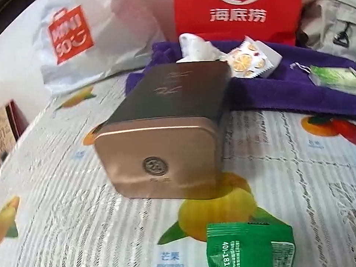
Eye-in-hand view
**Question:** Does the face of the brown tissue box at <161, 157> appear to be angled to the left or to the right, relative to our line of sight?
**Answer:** left

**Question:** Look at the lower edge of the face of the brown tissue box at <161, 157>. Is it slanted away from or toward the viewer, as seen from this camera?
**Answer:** away

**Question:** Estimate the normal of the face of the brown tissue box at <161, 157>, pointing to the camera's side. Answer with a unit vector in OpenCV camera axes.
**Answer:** [-0.20, 0.55, -0.81]

